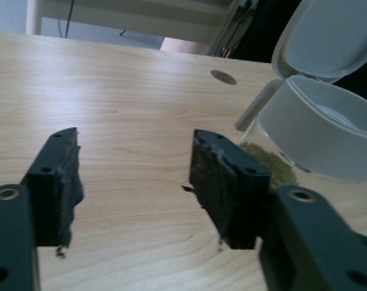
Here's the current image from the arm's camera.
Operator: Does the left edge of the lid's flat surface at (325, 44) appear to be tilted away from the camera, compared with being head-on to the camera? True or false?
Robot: False
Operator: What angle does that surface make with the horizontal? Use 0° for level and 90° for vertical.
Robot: 75°
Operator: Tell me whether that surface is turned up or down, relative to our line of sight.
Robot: Down
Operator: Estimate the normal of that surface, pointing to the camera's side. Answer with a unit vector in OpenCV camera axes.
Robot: x=0.25, y=0.45, z=-0.86
